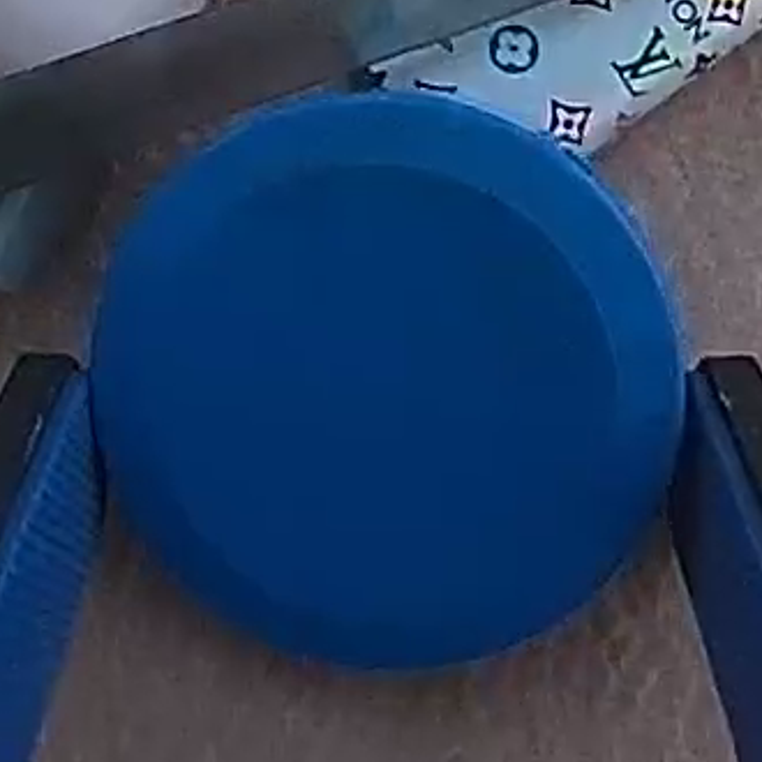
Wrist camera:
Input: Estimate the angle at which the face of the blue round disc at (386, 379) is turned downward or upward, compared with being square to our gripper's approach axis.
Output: Upward by 18 degrees.
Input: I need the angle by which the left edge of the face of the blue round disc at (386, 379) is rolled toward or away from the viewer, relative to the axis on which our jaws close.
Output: Away from the viewer by 4 degrees.
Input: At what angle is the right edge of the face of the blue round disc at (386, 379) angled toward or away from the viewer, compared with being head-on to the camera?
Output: Toward the viewer by 4 degrees.
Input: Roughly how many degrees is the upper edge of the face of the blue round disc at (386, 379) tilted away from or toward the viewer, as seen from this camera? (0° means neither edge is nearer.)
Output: Toward the viewer by 11 degrees.
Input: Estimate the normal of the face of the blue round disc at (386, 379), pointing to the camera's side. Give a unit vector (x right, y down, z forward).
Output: x=-0.08, y=0.20, z=-0.98
